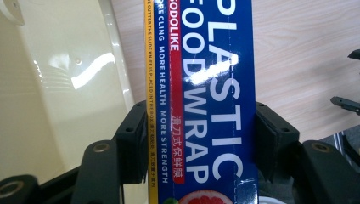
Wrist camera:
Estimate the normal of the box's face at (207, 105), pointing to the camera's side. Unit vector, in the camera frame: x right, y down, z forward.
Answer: [0.10, -0.06, -0.99]
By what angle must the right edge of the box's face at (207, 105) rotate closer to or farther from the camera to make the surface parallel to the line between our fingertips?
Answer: turn it closer to the camera by 6 degrees
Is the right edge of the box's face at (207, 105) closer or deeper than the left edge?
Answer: deeper
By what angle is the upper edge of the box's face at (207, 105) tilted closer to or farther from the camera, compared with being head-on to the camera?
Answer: farther from the camera by 3 degrees
